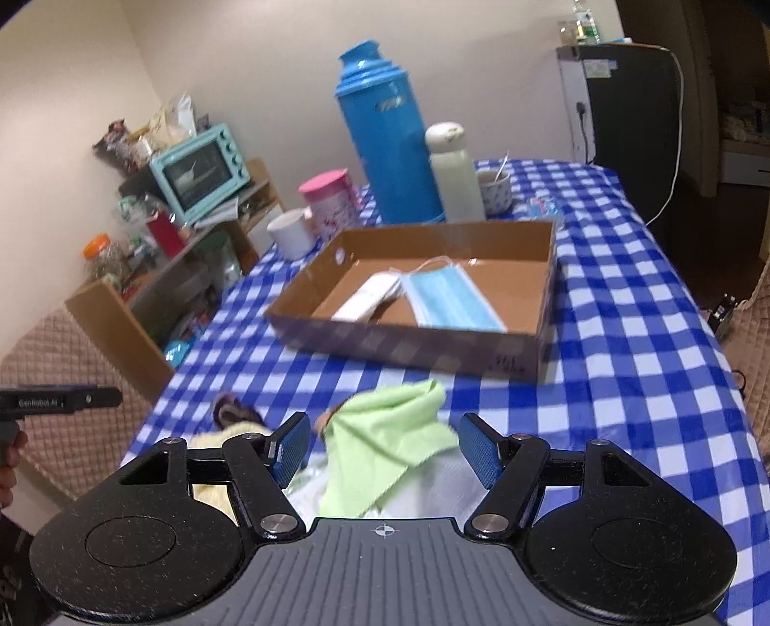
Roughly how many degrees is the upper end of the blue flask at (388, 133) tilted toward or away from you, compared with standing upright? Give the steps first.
Ends: upper (359, 42); lower (414, 227)
Axis, lower to upper (right, down, forward): (-0.27, -0.79, -0.55)
Up: (-0.30, -0.75, -0.58)
Result: away by 3 degrees
